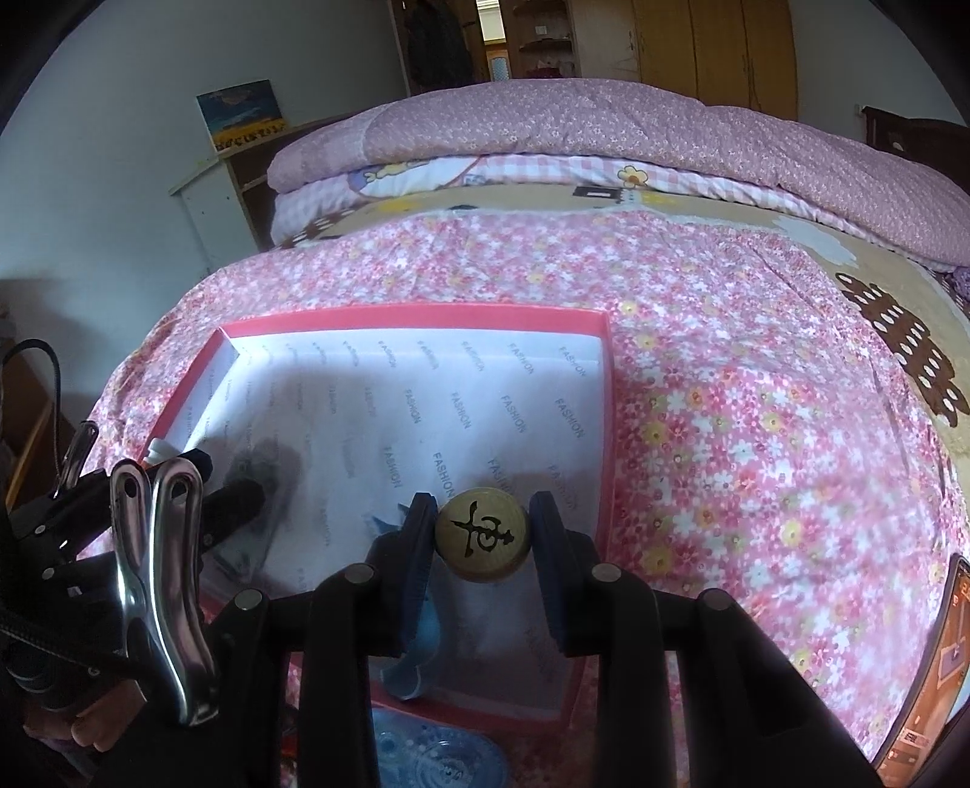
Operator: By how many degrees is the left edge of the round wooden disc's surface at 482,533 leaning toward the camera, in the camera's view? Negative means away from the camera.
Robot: -7
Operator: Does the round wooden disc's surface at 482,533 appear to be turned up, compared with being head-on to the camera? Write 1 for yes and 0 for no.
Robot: 1
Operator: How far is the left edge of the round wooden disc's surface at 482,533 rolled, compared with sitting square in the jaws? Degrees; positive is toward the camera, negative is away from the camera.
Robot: -7
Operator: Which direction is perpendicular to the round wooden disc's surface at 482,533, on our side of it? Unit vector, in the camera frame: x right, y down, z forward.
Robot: x=-0.12, y=-0.56, z=-0.82
